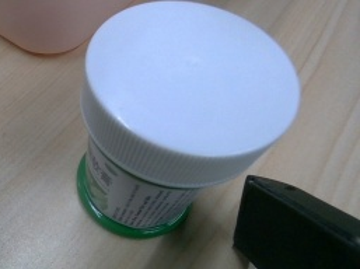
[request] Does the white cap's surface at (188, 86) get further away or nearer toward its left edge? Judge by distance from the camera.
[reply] Nearer
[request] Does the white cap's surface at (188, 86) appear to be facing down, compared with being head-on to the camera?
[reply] No
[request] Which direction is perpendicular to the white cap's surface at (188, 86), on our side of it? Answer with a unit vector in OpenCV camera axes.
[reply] x=0.31, y=-0.51, z=-0.80
